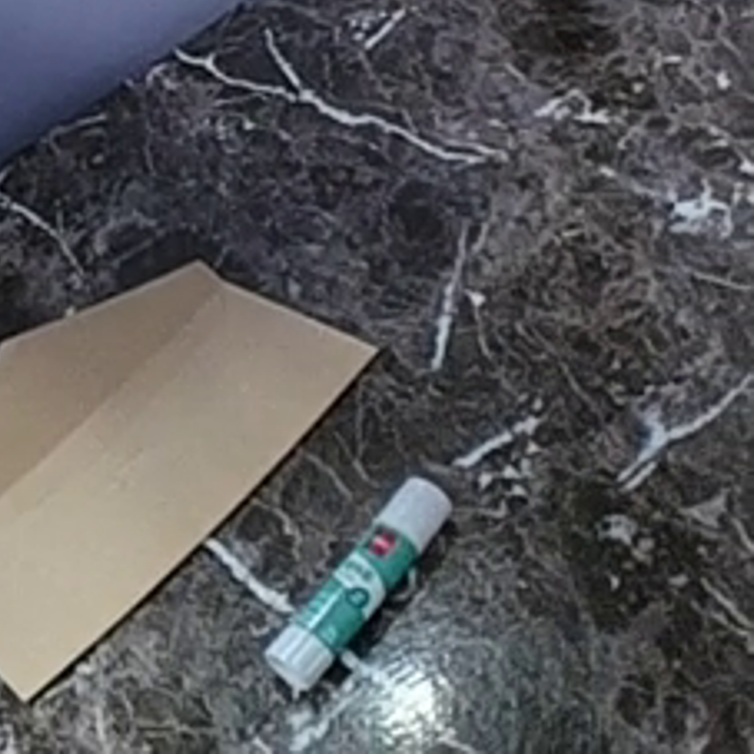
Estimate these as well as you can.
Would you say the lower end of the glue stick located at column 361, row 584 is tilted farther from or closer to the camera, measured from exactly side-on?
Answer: closer to the camera
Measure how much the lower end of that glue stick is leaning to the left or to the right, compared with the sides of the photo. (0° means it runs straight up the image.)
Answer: 39 deg to the left
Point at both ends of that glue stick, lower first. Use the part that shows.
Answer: column 281, row 678 and column 437, row 487
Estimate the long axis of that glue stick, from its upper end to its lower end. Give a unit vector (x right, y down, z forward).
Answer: x=-0.56, y=0.72, z=-0.42
